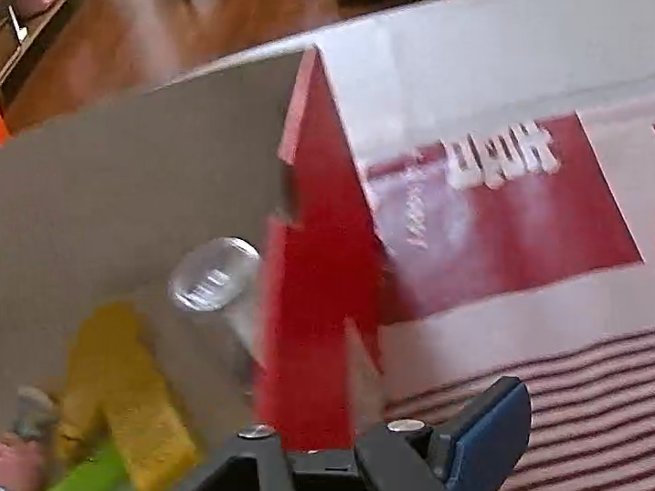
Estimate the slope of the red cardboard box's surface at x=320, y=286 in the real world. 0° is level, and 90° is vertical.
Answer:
89 degrees
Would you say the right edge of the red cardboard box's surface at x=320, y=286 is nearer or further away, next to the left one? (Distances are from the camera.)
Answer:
further away
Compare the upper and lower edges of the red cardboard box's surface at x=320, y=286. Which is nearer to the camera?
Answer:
lower
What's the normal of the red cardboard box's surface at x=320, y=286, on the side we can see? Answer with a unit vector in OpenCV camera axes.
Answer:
(0.94, -0.21, -0.25)
